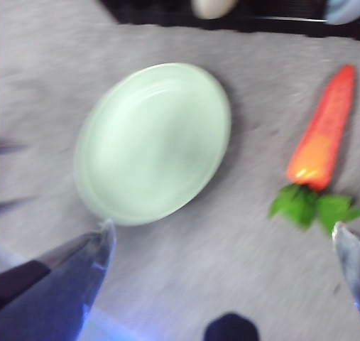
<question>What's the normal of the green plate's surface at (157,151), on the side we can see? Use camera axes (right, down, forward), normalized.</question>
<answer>[-0.47, -0.30, -0.83]</answer>
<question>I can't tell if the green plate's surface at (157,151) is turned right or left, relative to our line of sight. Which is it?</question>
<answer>Left</answer>
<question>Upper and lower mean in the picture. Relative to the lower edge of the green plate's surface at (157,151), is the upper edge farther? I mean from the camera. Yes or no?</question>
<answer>Yes</answer>
